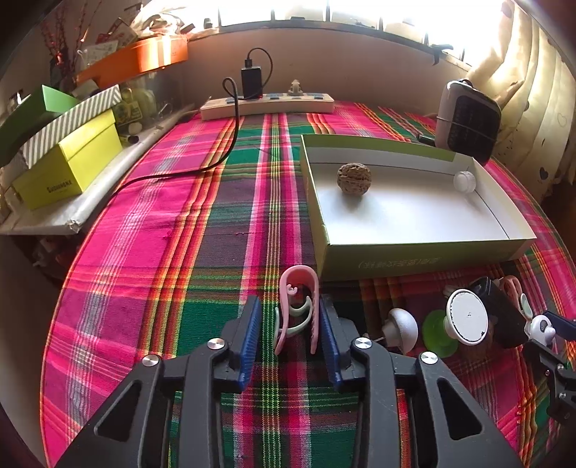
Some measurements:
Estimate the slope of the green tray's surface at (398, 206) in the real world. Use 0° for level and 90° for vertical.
1°.
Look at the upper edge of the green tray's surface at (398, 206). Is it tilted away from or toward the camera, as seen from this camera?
Away.
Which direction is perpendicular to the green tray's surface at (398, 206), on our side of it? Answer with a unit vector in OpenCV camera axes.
(0.00, -0.66, -0.75)
